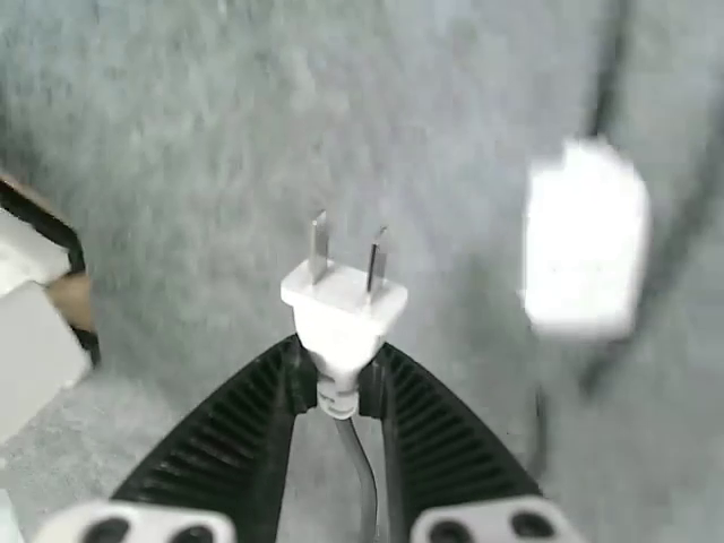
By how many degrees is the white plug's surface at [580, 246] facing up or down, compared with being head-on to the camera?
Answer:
29° down
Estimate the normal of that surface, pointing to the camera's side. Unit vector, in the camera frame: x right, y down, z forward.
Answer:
(-0.21, 0.53, -0.82)
